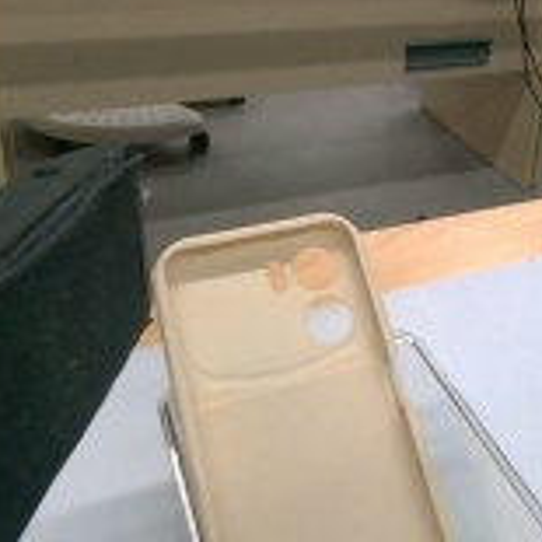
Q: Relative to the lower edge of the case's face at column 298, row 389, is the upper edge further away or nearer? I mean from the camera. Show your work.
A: Normal (right, down, forward): [0.13, -0.34, -0.93]
Result: further away
